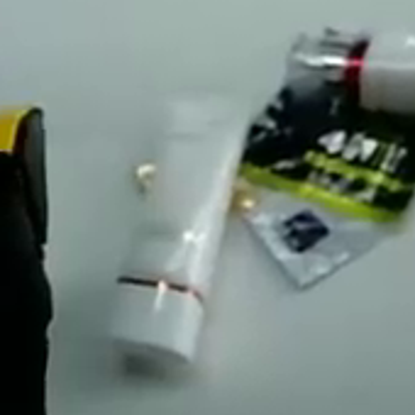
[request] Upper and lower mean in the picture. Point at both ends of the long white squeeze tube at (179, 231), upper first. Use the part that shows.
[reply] (215, 96) and (147, 362)
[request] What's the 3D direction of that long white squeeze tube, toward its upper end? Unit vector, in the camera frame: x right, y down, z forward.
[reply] [0.18, -0.79, 0.59]
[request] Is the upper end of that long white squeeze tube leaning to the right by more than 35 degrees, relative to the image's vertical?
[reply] No.
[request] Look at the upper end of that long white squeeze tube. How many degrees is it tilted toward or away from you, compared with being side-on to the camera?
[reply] Away by 36 degrees.
